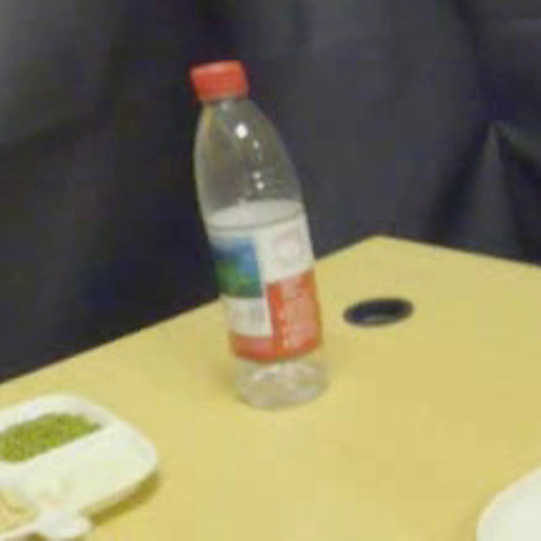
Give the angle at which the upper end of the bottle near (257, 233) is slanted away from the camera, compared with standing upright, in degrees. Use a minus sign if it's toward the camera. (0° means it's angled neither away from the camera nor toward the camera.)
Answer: 8
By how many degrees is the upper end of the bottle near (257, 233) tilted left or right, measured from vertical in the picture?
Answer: 12° left.
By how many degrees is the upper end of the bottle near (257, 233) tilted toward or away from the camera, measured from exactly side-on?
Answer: 6° toward.
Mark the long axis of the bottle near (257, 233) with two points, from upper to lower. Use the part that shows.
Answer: (211, 62) and (285, 406)
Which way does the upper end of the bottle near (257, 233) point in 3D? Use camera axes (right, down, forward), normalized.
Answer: [-0.15, -0.98, -0.15]
